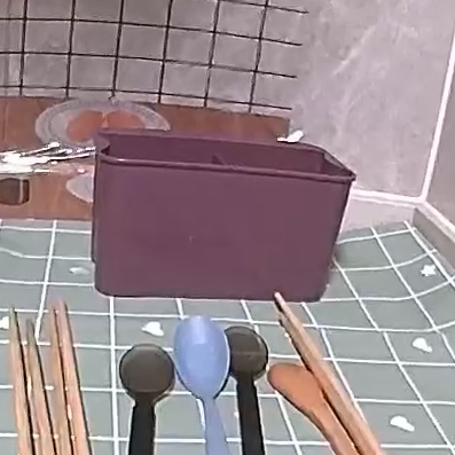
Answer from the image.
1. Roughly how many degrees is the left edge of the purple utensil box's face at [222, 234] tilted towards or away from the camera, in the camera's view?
Towards by 14°
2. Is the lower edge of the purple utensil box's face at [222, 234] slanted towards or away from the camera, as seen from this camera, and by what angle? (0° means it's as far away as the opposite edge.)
Away by 24°
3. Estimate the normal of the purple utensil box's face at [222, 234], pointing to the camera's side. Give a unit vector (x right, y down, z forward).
[0.22, 0.38, -0.90]
